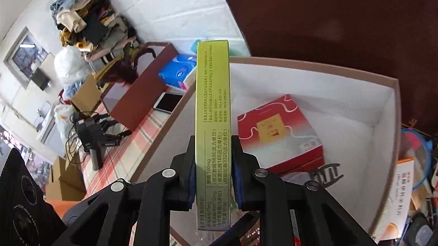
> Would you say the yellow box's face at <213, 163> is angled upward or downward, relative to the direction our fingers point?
Up
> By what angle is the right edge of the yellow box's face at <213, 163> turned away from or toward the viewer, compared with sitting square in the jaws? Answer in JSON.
{"direction": "toward", "degrees": 4}
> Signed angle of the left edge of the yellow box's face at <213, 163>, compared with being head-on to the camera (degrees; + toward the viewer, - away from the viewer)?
-4
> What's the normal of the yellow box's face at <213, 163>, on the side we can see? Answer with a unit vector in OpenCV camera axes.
[-0.03, -0.12, -0.99]
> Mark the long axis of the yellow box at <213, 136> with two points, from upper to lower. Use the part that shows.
<214, 40> and <212, 230>
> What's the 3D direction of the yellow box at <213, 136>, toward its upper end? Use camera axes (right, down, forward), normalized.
[0.00, -0.99, 0.10]
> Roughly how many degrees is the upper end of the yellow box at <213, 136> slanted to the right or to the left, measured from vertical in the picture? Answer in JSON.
{"direction": "right", "degrees": 1}
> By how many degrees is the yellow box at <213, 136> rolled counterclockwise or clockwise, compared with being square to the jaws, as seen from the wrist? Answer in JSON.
{"direction": "none", "degrees": 0}
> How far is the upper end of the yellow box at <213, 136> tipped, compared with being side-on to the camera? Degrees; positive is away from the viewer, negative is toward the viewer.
2
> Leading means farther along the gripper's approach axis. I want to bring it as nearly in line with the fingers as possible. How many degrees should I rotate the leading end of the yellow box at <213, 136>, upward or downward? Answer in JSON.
{"turn": "down", "degrees": 60}
